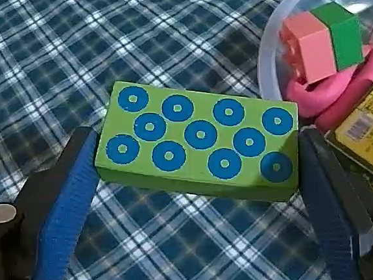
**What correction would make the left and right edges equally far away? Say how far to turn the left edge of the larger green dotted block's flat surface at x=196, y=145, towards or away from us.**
turn it away from us by 2°

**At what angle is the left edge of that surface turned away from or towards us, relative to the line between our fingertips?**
towards by 1°

